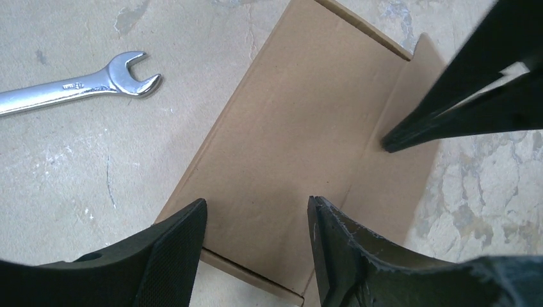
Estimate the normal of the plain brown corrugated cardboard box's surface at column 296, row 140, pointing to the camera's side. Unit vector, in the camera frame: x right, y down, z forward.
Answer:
x=0.20, y=-0.12, z=-0.97
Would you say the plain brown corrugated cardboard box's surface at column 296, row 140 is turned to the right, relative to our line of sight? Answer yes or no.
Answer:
yes
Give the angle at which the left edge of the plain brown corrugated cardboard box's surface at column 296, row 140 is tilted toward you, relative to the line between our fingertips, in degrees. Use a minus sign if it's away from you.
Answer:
11
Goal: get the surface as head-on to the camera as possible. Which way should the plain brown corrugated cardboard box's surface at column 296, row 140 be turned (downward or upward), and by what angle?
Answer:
turn it 10° down
